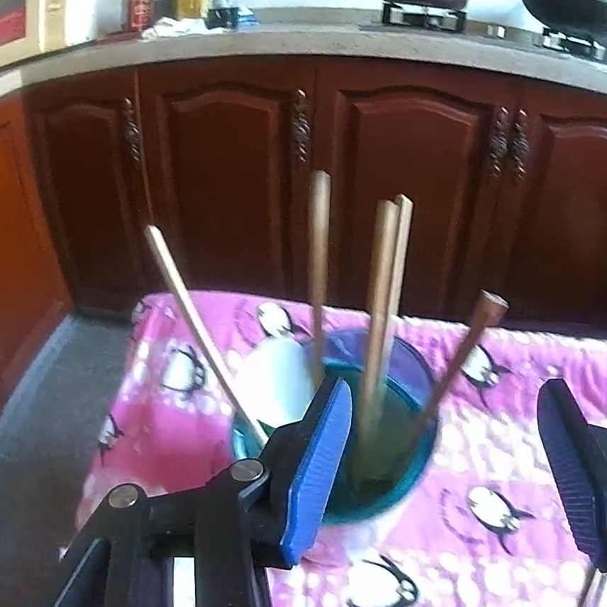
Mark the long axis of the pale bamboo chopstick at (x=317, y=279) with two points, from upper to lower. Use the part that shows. (x=322, y=171) and (x=318, y=388)
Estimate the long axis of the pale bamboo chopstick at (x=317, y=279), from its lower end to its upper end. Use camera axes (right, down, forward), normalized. x=0.00, y=-0.96, z=-0.29
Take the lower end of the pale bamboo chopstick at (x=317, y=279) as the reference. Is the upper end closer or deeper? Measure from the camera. closer
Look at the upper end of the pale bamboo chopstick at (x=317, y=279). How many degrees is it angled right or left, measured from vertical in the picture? right by 1°
